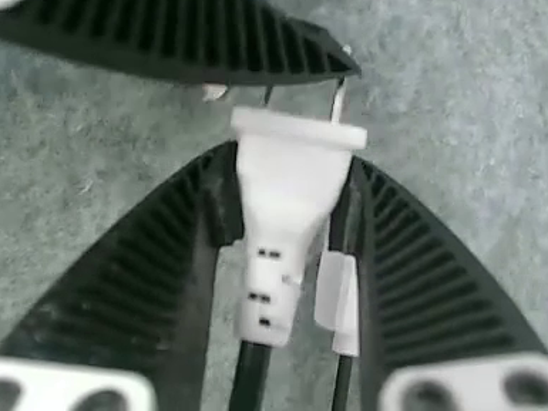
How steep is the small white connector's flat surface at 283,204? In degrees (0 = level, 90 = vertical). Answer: 17°
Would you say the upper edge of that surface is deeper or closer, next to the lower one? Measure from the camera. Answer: Closer
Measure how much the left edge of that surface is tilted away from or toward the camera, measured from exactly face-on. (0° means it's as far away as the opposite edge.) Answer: 1° toward
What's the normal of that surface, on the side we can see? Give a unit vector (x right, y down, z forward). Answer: x=0.00, y=0.24, z=-0.97
